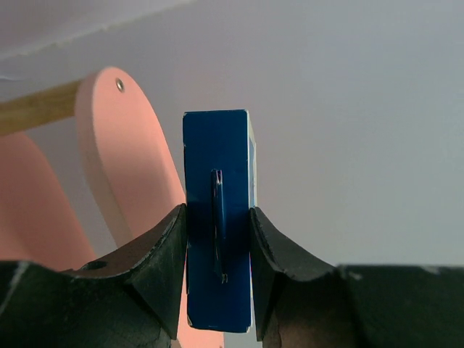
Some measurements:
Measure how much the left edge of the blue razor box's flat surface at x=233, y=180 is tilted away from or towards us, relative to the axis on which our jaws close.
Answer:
Away by 5°.
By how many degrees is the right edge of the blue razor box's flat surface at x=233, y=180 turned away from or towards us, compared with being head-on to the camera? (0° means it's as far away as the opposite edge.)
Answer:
Towards by 5°.
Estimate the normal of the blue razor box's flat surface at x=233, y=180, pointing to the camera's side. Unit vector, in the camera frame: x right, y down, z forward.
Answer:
x=-0.10, y=0.01, z=-1.00
